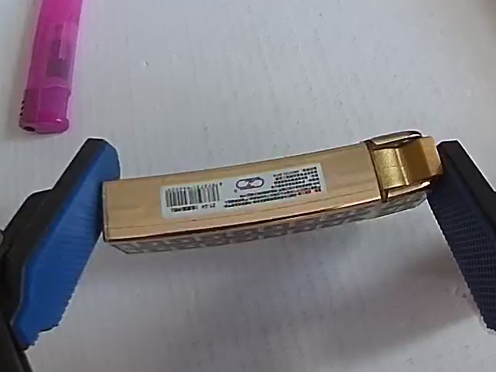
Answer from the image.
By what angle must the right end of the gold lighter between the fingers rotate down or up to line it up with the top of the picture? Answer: turn it 10 degrees down
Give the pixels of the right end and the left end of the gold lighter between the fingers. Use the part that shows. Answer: x=439, y=159 and x=102, y=222
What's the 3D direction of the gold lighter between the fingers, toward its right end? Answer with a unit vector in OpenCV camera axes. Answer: (0.98, -0.18, -0.02)
